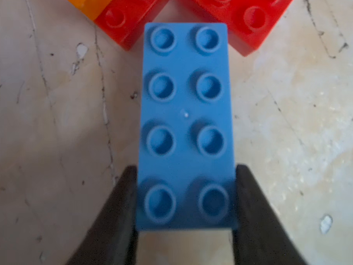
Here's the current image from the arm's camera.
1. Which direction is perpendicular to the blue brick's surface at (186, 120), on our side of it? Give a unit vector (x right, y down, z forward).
(-0.01, 0.00, -1.00)
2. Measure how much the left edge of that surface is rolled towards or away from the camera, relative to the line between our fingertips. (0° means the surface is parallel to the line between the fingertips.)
1° towards.
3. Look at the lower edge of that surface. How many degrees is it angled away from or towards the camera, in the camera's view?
2° towards.
